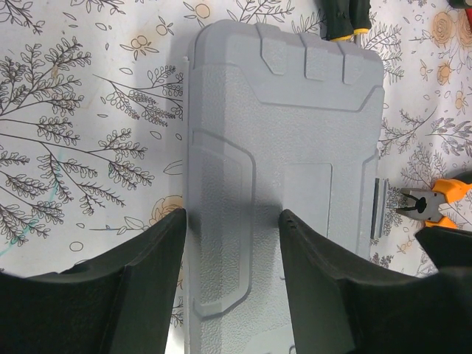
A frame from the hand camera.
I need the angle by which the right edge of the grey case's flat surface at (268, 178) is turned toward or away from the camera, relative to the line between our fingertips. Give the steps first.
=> Normal (right, down, forward): (0.41, 0.12, -0.90)
Line between the fingertips: (1.00, 0.00, 0.00)
Result: 24° away
